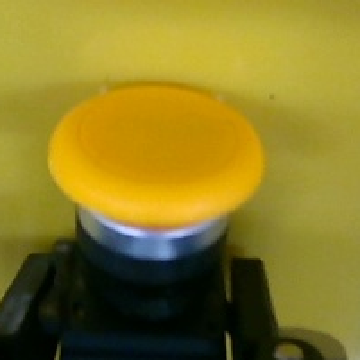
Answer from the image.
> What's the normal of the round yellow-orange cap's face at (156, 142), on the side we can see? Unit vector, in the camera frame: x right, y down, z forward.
(0.06, -0.70, -0.72)
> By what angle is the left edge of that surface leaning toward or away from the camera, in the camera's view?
Toward by 3 deg
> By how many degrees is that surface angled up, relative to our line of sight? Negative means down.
47
